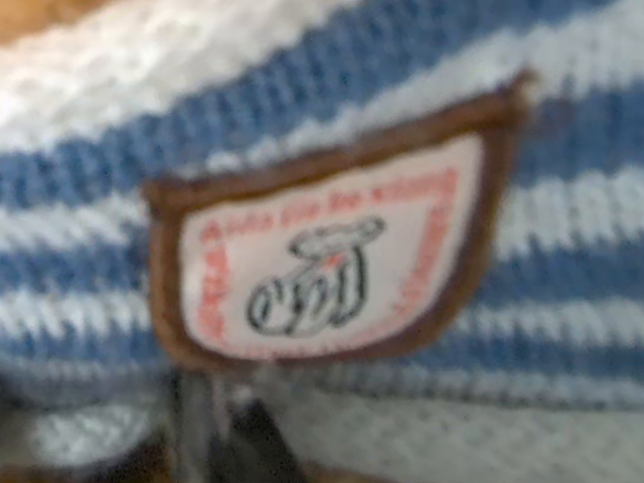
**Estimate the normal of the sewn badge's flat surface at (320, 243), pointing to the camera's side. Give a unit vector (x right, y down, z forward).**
(0.36, 0.67, -0.65)

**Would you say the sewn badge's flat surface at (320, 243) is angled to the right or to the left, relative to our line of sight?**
right

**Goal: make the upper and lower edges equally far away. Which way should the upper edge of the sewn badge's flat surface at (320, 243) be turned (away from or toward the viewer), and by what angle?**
turn it away from the viewer by 46°

